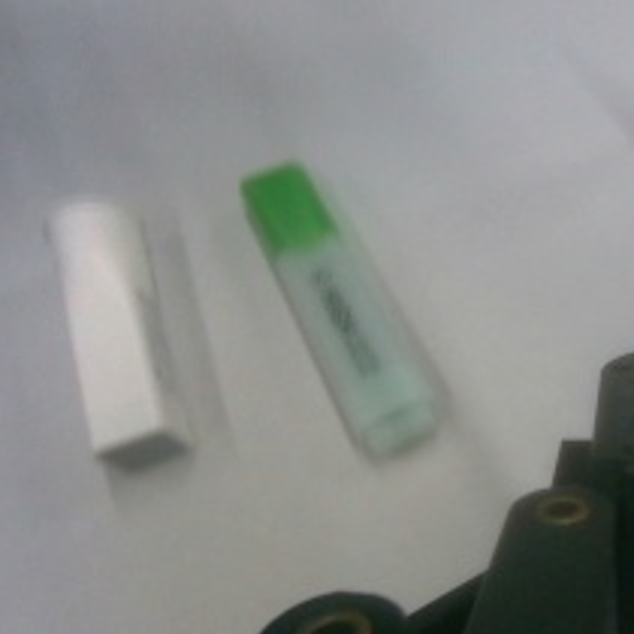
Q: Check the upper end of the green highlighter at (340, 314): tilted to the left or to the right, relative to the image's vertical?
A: to the left
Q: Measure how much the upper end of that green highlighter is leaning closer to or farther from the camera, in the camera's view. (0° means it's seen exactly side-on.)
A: farther from the camera by 39 degrees
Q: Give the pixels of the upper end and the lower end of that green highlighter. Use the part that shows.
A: (263, 172) and (411, 442)
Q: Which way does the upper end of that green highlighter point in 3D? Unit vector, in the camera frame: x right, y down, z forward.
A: x=-0.34, y=-0.72, z=0.61
